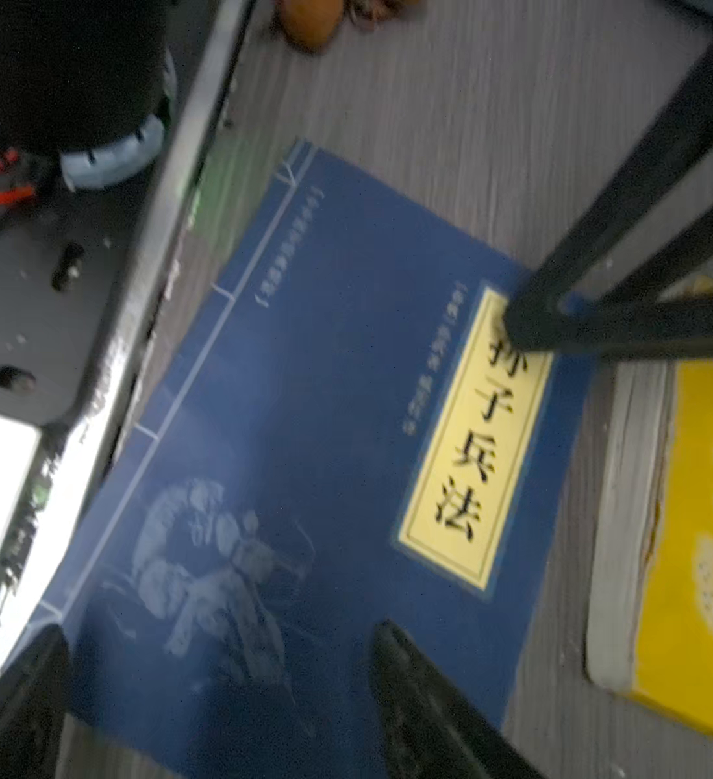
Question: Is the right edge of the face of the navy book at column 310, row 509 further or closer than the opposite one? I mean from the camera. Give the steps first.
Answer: Normal (right, down, forward): [0.42, -0.25, -0.87]
Result: further

